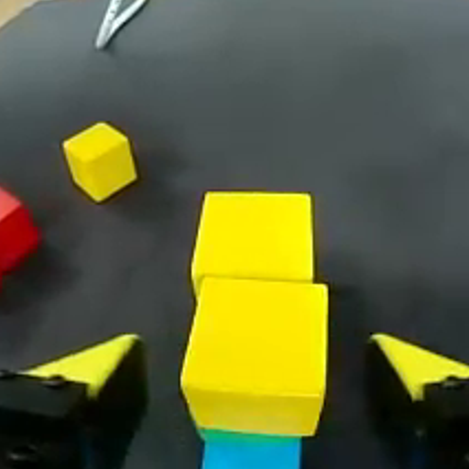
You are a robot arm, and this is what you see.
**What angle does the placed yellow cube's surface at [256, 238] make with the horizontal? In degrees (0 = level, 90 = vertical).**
2 degrees

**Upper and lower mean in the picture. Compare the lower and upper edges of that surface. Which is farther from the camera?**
upper

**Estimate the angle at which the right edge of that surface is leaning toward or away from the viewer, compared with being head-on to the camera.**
toward by 2 degrees

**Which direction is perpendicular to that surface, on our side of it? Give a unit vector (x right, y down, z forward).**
[-0.06, -0.66, -0.75]

